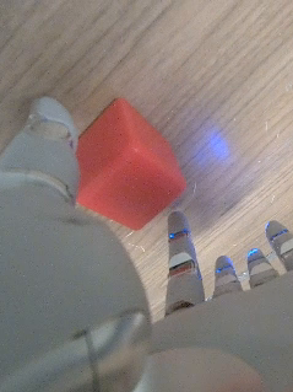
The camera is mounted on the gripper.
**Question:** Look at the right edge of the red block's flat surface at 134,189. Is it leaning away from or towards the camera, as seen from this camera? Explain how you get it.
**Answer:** Normal (right, down, forward): x=0.21, y=0.71, z=-0.68
Result: away

